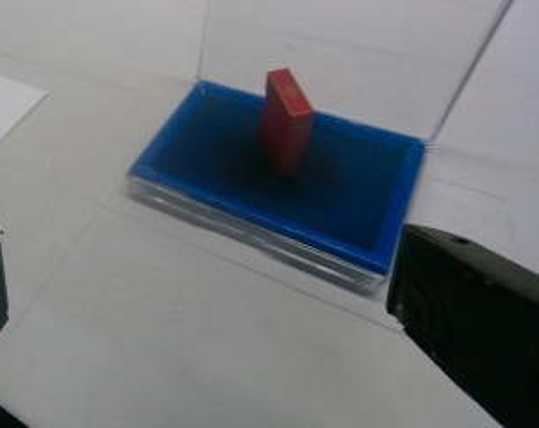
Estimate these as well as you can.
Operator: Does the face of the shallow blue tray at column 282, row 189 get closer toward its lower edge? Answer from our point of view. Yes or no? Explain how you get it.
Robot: Normal (right, down, forward): (0.12, -0.56, -0.82)
Result: Yes.
